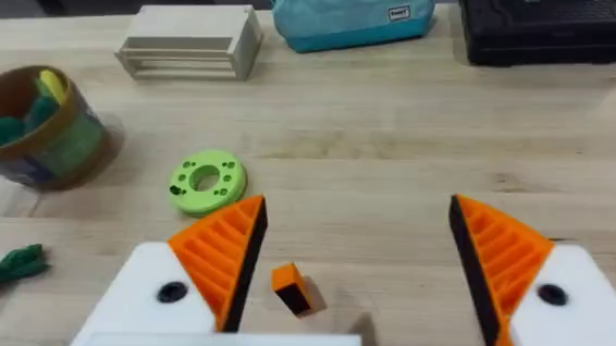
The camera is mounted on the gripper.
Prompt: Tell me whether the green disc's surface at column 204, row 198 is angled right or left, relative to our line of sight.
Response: Left

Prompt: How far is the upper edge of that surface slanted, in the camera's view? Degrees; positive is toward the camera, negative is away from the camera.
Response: -33

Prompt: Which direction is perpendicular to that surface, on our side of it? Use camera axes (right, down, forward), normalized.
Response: x=-0.19, y=-0.55, z=-0.81

